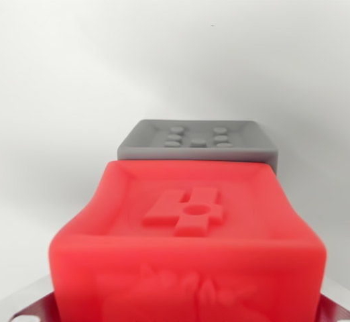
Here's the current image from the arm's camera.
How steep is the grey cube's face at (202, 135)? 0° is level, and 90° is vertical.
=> 90 deg
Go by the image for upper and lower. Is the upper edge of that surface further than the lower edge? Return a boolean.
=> true
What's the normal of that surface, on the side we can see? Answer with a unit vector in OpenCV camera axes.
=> [0.00, -0.96, -0.28]
